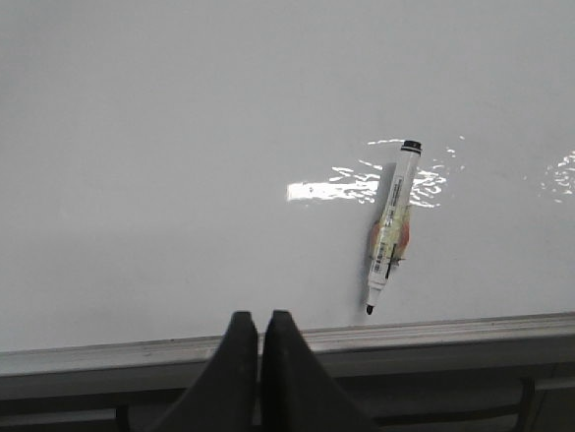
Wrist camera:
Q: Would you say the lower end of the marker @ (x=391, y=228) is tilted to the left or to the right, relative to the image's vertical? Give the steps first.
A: Ends: lower (x=368, y=314); upper (x=414, y=141)
Result: to the left
